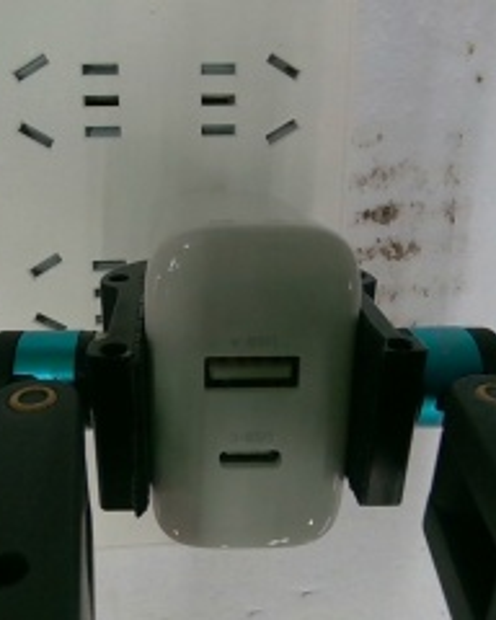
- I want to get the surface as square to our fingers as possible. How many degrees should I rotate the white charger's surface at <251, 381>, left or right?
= Turn it 1 degree left.
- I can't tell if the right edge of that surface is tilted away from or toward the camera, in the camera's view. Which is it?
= Away.
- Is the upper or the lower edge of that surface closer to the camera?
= Upper.
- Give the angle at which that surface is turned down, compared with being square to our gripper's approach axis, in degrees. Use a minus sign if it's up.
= -3
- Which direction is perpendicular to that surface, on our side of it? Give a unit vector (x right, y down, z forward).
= (0.14, 0.25, -0.96)
